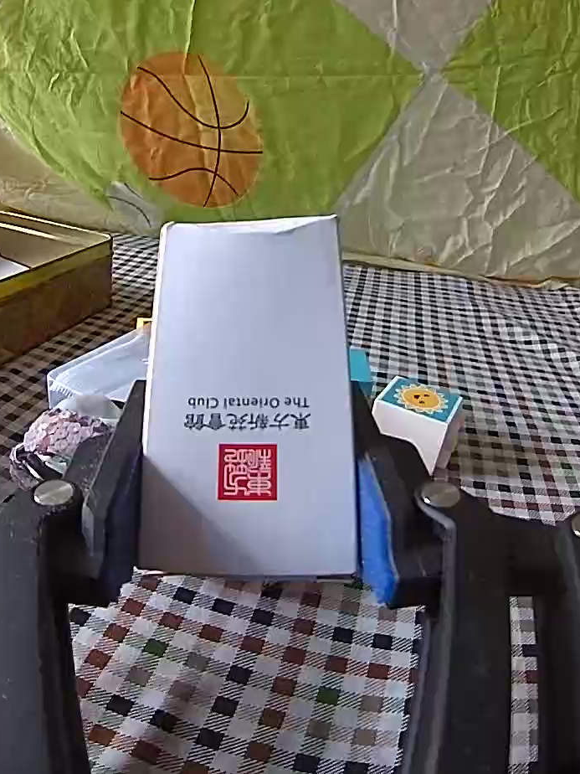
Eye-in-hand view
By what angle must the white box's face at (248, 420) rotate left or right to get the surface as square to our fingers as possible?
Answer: turn it right by 8 deg
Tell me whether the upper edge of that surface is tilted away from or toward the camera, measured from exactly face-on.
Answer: away
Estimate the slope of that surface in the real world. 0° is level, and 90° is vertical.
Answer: 45 deg
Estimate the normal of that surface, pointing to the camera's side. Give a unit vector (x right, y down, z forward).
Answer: [-0.02, -0.25, -0.97]
